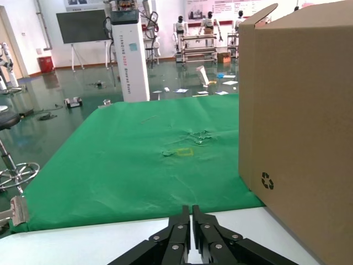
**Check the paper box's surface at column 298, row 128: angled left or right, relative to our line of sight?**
left

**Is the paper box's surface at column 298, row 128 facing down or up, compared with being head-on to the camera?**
down

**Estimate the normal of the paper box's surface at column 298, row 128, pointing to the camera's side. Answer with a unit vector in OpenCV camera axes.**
x=-0.95, y=0.20, z=-0.25

